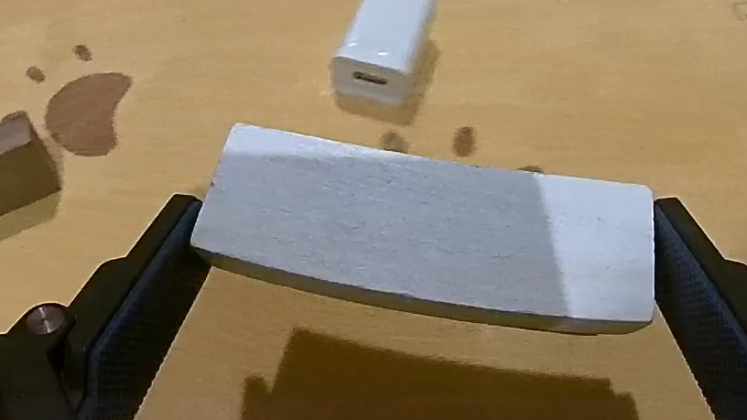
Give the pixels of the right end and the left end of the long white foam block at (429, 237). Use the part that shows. (661, 266) and (201, 186)
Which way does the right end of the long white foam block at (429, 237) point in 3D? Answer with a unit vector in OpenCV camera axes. (0.97, 0.19, -0.12)
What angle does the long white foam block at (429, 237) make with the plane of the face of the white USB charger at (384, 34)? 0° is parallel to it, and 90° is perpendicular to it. 2°
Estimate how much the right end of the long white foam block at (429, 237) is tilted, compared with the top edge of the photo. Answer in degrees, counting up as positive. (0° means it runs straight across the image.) -10
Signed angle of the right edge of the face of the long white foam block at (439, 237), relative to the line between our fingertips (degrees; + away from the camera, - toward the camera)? 1
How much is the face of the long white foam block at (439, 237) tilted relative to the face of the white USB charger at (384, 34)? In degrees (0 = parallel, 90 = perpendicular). 6°
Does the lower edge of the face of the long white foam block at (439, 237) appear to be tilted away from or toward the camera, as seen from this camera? toward
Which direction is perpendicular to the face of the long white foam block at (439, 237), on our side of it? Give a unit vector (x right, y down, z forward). (-0.04, -0.39, -0.92)
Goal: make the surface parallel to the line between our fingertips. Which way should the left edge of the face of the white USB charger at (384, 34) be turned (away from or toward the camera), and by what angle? turn it 4° away from the camera
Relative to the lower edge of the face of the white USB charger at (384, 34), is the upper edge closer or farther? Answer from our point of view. farther
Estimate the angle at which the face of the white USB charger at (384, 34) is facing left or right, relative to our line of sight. 3° right
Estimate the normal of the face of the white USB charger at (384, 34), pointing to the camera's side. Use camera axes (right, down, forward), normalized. (0.02, -0.48, -0.88)
